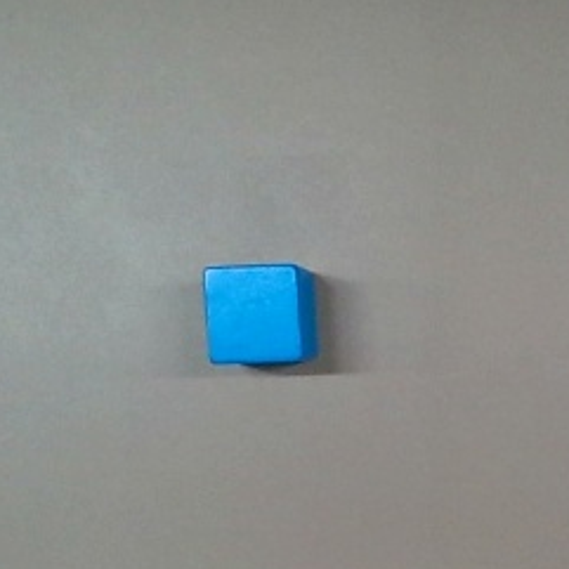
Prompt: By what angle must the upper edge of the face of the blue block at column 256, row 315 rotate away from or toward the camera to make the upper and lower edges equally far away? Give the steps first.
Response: Normal (right, down, forward): x=-0.13, y=0.05, z=-0.99
Result: turn it away from the camera by 5°

